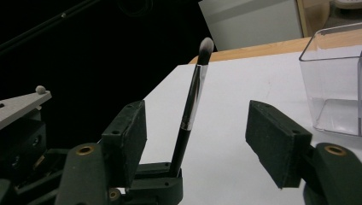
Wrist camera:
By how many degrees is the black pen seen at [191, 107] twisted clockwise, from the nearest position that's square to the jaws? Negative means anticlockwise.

12

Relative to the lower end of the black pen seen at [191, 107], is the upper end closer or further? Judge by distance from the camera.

Closer.

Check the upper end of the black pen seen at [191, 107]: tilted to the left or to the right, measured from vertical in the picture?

To the right.

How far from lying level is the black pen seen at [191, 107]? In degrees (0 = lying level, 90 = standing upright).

49°.

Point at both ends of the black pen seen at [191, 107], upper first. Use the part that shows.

[209, 37] and [172, 177]

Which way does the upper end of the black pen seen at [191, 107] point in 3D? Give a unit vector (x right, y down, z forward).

(0.21, -0.88, -0.43)

